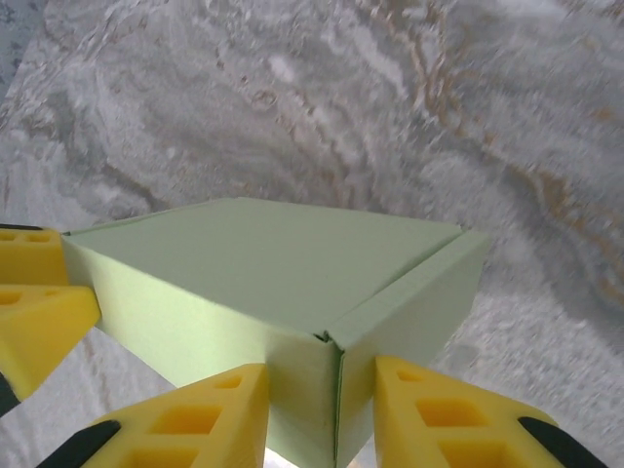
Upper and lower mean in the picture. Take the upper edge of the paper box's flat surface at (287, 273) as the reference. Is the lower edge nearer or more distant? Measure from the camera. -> nearer
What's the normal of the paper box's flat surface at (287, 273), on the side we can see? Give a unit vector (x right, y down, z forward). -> (-0.03, -0.95, -0.30)
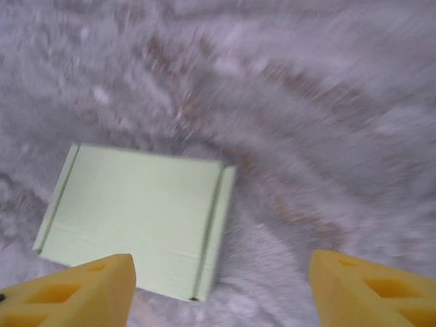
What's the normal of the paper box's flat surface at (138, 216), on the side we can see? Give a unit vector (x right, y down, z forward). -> (-0.24, -0.29, -0.93)
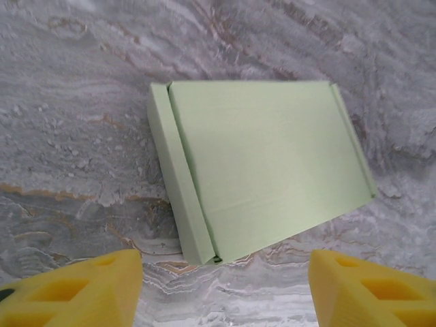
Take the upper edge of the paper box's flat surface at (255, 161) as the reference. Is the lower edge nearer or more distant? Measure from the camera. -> nearer
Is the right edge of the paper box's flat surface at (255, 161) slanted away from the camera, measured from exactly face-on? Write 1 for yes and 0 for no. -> 1
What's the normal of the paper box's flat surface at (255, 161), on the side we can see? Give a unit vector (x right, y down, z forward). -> (0.45, -0.28, -0.85)
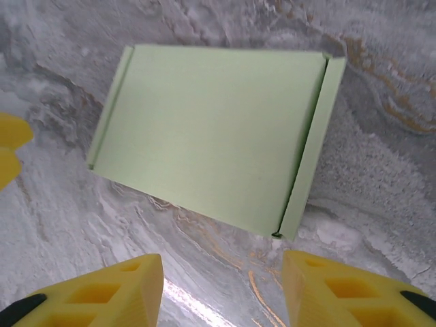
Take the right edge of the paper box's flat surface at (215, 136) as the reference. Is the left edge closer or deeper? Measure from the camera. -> deeper
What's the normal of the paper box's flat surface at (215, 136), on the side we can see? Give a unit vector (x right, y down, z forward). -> (-0.40, -0.18, -0.90)
